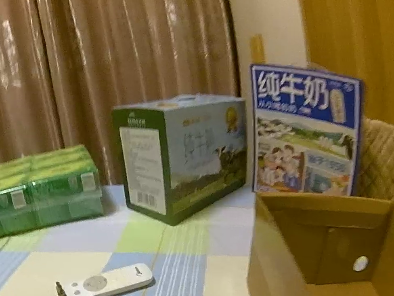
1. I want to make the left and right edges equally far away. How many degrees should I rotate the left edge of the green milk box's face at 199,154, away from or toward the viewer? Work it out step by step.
Normal (right, down, forward): (0.80, 0.12, -0.58)
Result: Turn it away from the viewer by 55°
